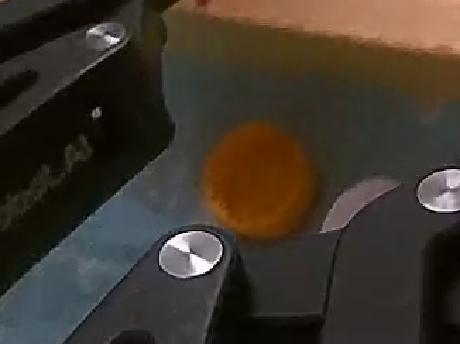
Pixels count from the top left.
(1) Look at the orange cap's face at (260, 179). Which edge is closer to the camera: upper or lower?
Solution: Lower
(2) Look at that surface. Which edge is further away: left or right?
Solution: Left
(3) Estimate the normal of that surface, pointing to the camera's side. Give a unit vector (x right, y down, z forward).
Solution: (-0.61, -0.25, -0.75)
